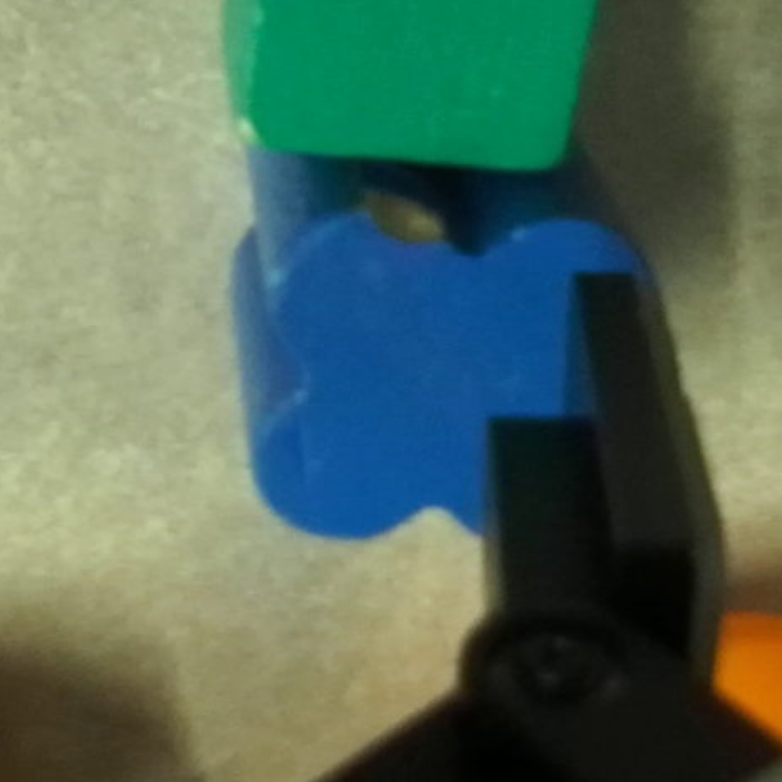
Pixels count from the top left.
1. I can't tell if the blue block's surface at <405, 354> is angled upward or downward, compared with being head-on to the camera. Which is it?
down
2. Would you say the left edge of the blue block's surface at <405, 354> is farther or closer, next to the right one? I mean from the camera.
closer
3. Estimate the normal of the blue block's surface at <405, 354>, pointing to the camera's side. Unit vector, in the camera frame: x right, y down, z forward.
[0.12, 0.50, -0.86]
